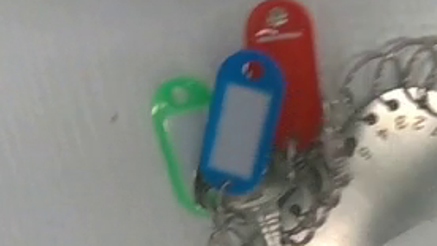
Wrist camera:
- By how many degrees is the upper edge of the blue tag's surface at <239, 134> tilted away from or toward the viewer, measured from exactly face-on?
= Toward the viewer by 16°.
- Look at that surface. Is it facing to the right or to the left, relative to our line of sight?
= To the left.
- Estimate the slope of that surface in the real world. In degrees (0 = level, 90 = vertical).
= 7°.
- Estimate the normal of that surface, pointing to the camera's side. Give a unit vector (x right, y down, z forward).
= x=-0.23, y=0.25, z=-0.94
